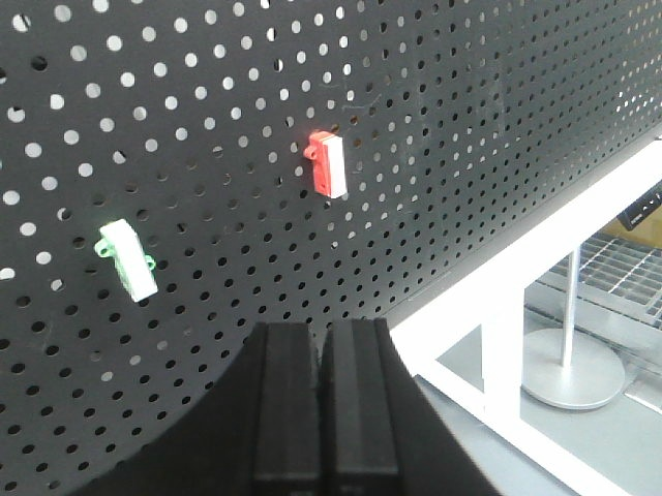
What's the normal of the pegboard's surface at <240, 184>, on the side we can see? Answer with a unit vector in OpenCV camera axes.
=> [0.62, 0.35, -0.70]
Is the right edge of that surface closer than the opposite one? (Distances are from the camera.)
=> No.
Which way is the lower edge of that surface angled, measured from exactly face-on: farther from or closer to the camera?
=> Farther.
